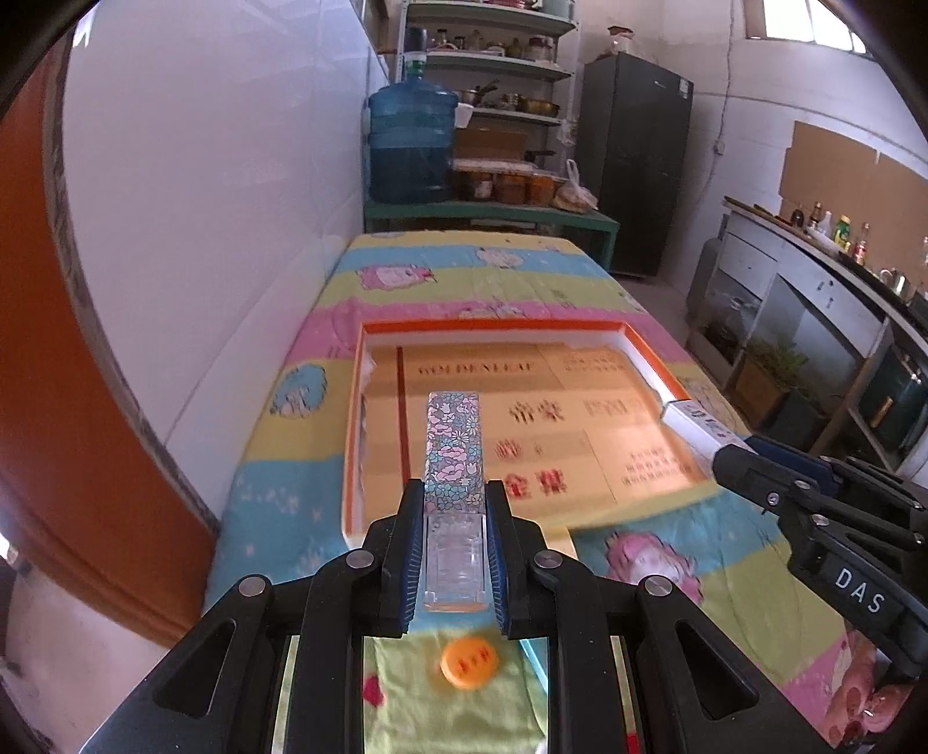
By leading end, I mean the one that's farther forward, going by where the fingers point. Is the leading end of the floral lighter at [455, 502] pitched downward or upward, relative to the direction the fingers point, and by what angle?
38 degrees up.
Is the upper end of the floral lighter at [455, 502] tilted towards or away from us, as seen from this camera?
Away.
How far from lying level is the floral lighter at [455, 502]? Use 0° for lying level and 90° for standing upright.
12 degrees.
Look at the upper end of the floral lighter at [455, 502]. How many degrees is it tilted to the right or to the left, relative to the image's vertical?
0 degrees.
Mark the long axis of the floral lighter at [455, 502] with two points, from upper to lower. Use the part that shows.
[455, 391] and [455, 611]
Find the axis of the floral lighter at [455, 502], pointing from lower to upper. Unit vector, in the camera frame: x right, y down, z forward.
[-0.01, -0.76, 0.65]
